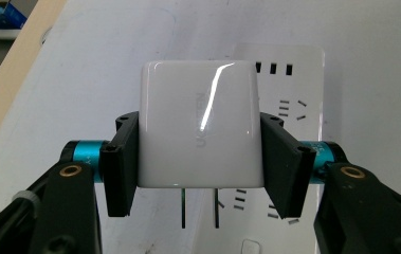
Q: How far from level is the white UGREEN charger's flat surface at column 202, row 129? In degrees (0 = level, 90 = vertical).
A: 17 degrees
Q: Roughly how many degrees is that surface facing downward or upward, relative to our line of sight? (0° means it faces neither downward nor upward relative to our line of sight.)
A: 7 degrees up
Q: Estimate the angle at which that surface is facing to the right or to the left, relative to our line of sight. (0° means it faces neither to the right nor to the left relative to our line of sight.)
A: 4 degrees right
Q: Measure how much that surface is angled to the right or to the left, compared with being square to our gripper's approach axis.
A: 3 degrees left
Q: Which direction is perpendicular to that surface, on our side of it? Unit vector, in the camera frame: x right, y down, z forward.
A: x=0.05, y=-0.14, z=-0.99
